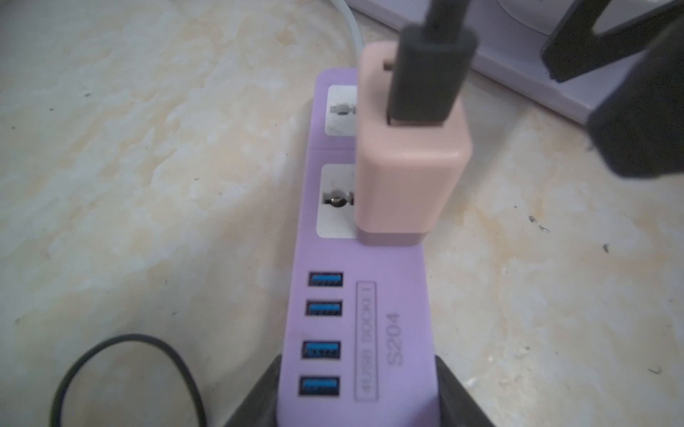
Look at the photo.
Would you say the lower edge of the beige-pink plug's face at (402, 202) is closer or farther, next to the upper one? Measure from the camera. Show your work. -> Normal (right, down, forward): x=-0.04, y=0.83, z=-0.56
Result: farther
